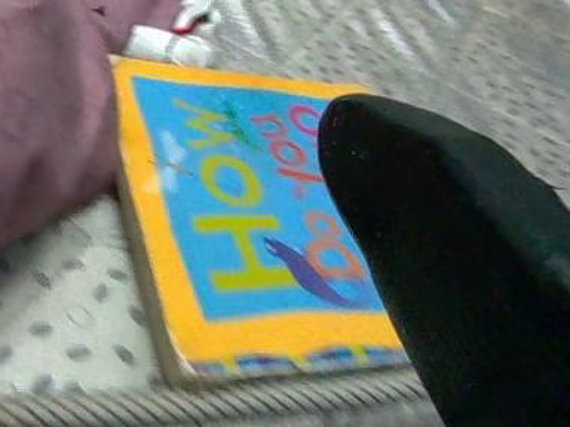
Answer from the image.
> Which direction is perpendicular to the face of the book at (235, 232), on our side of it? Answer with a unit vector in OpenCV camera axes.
[0.48, -0.59, -0.65]
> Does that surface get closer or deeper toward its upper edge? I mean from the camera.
Deeper
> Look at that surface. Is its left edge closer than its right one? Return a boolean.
True
